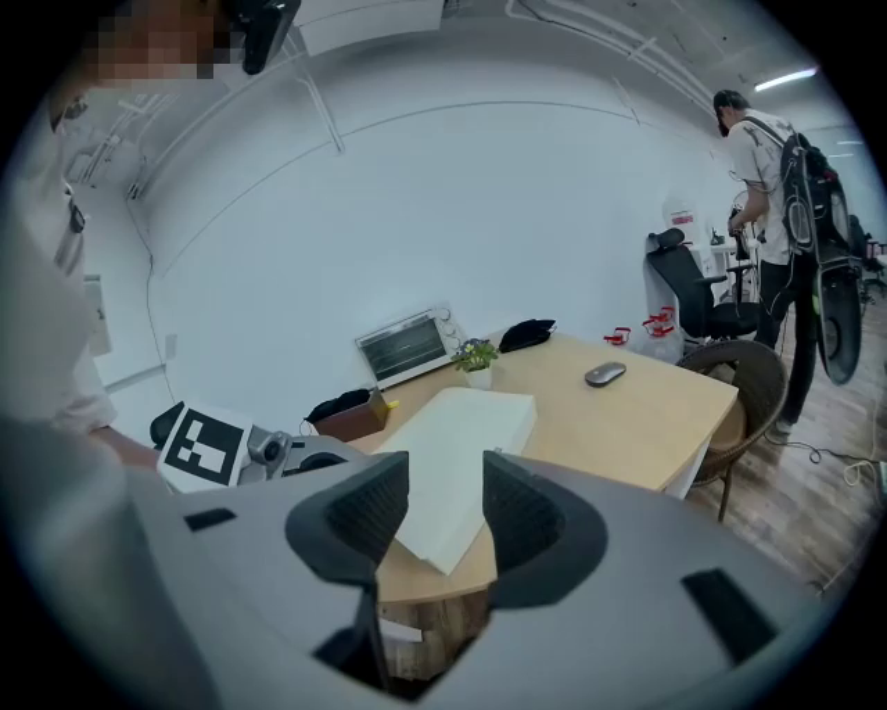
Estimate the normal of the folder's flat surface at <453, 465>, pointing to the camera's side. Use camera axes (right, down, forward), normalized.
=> x=-0.34, y=-0.91, z=-0.25
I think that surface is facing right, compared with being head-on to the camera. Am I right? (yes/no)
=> No.
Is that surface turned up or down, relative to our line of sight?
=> Up.
